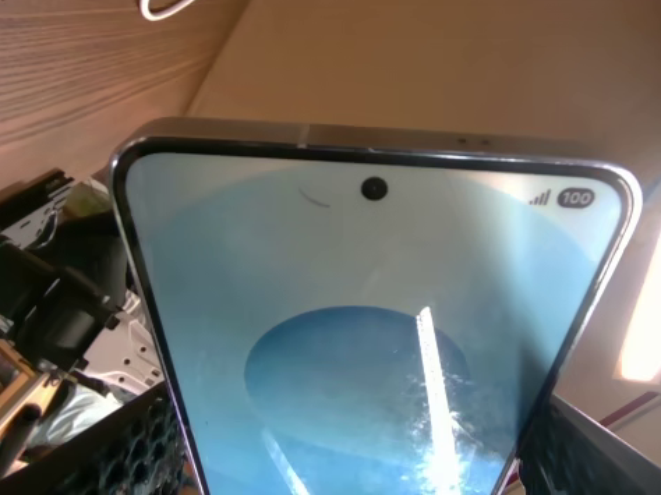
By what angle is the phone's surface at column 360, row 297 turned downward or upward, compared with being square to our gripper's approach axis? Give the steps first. Normal (right, down, forward): x=-0.05, y=0.53, z=-0.84
Fingers: x=0.05, y=-0.44, z=0.89
Result: Down by 6°
